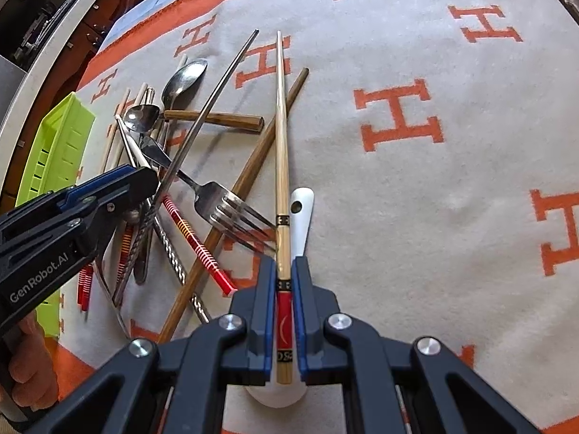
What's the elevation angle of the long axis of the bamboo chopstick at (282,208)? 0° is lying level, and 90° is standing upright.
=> 8 degrees.
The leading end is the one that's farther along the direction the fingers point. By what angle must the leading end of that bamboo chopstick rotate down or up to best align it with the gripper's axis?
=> Turn it down by 45 degrees.
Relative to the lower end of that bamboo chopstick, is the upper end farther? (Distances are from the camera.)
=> Yes.
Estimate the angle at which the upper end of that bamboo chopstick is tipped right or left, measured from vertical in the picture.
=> Left by 1 degree.
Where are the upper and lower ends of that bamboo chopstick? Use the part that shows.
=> (279,31) and (285,384)
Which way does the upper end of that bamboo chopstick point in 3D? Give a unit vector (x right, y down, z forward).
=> [-0.03, -0.91, 0.41]
